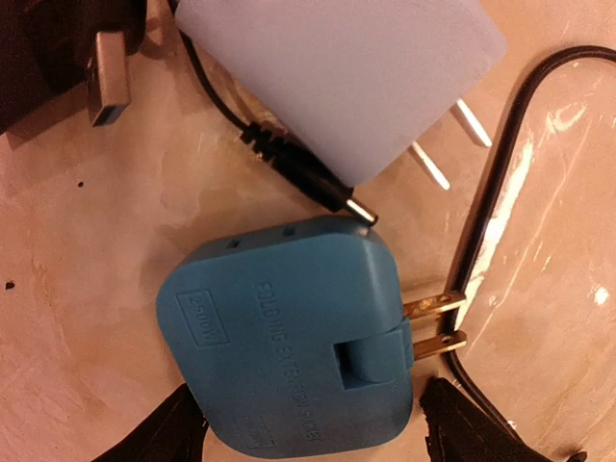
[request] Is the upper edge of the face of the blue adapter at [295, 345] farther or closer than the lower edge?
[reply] closer
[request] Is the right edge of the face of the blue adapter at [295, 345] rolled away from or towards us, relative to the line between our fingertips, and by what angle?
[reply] 3 degrees towards
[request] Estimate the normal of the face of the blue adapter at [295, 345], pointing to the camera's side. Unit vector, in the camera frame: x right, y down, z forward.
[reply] (-0.05, 0.25, -0.97)
